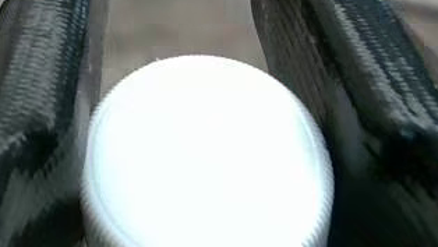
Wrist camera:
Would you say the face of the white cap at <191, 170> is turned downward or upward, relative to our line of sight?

upward

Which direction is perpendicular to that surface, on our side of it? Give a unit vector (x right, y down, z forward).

x=0.03, y=-0.35, z=-0.94

